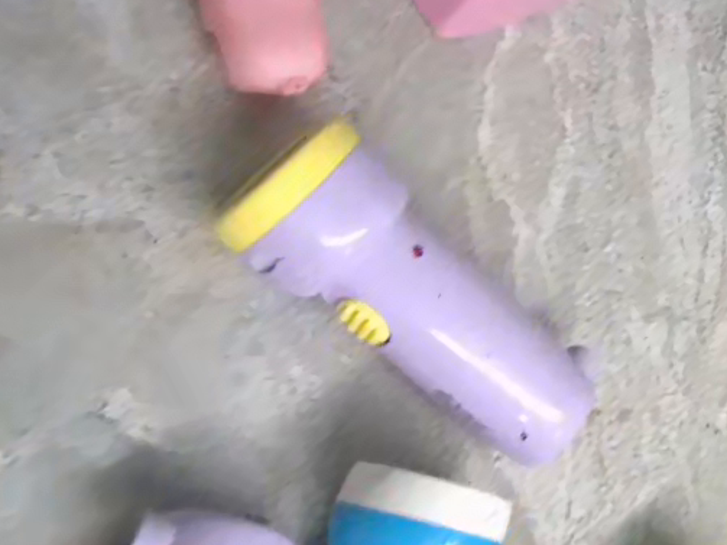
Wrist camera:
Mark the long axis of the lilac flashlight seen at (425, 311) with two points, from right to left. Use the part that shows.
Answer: (573, 439) and (264, 172)
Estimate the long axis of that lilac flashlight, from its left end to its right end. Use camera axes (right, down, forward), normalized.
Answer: [0.72, 0.66, 0.21]
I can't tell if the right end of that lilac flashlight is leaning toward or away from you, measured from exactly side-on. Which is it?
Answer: away from me
